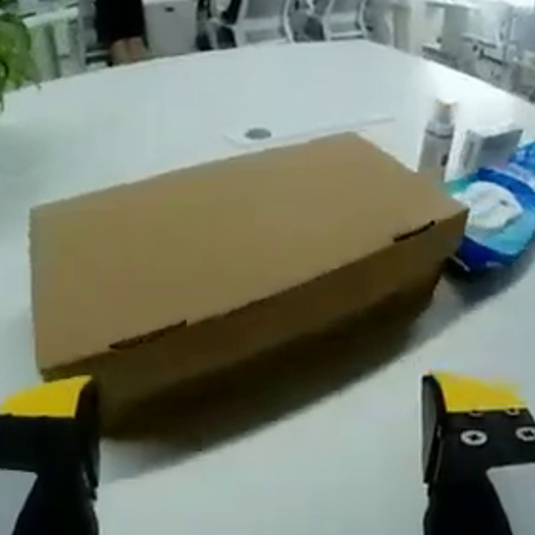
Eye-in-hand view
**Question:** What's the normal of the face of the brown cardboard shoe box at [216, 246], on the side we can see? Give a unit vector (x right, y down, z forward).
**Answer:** [0.00, -0.73, -0.69]

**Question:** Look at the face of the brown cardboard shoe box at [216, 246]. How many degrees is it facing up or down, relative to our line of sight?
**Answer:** up by 50 deg

